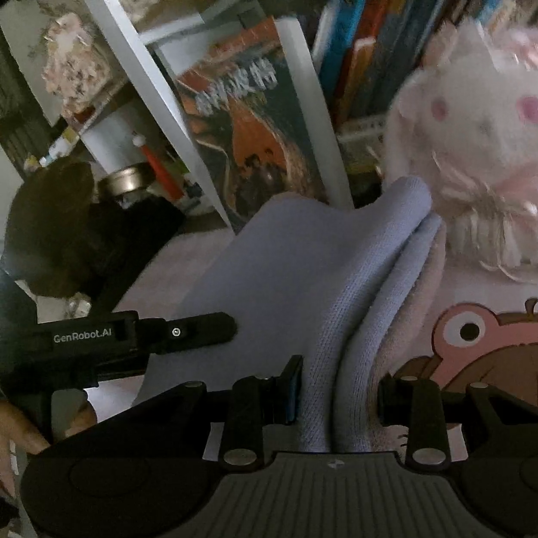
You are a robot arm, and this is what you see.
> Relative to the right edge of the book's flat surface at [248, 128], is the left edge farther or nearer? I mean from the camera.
Farther
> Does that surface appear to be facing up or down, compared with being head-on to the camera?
Down
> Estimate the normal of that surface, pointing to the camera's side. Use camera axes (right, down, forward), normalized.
(-0.67, 0.55, -0.50)
